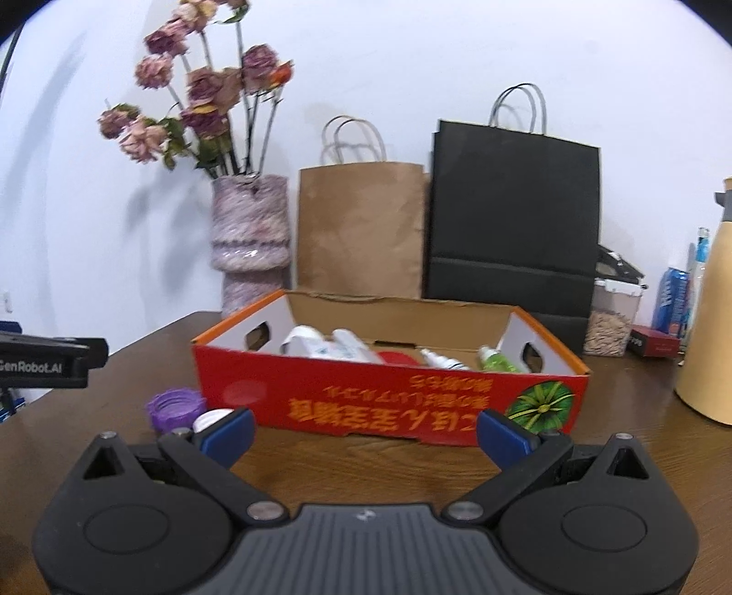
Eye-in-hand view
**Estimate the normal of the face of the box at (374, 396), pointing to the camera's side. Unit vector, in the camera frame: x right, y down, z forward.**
x=-0.12, y=0.25, z=-0.96

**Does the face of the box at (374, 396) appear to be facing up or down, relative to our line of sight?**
Down.

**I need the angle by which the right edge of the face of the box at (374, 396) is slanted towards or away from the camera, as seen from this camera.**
Towards the camera by 7°.

